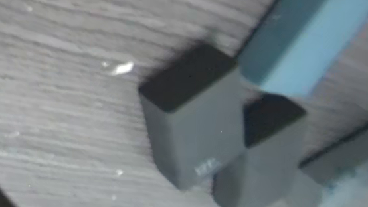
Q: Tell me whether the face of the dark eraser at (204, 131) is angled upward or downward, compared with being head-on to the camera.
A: downward
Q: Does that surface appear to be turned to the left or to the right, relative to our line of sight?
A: to the right
